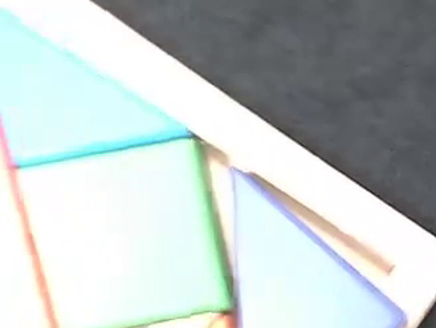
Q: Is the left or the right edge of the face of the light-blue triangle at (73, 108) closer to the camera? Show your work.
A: Normal (right, down, forward): (-0.20, -0.08, -0.98)
Result: The right edge
